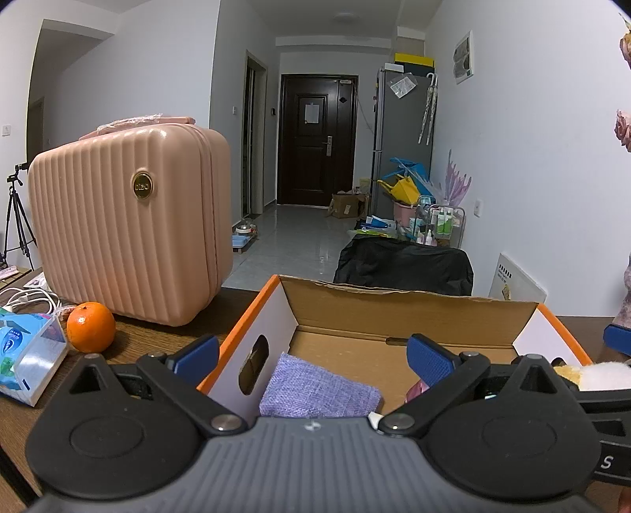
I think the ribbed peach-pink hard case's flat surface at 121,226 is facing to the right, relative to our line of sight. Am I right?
No

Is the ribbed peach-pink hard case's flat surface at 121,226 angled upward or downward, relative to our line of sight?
Downward

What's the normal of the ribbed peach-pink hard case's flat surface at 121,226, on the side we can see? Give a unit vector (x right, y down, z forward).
(-0.08, 0.35, -0.93)

